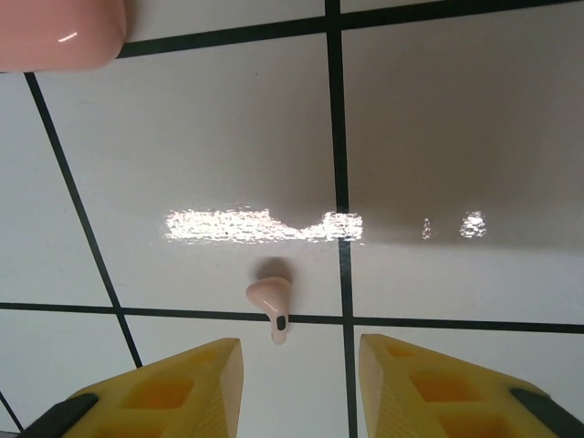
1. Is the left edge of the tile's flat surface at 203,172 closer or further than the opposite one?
Further
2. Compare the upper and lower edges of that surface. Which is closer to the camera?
Upper
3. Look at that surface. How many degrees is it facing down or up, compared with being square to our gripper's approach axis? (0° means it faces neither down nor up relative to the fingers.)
Up by 1°
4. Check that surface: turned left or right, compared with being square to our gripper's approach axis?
Left
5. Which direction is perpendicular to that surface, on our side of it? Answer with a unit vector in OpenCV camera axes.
x=-0.18, y=0.42, z=-0.89
